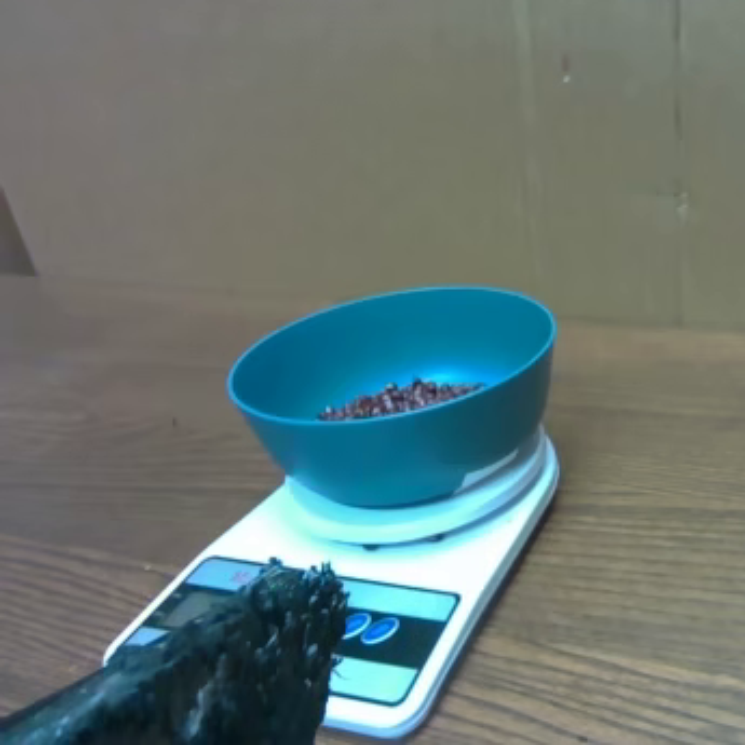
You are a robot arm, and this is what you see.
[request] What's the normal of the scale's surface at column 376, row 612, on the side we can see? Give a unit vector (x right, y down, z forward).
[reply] [-0.26, -0.84, -0.48]
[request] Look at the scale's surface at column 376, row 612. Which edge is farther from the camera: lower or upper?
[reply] upper
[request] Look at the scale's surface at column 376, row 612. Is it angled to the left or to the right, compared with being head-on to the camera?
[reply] left
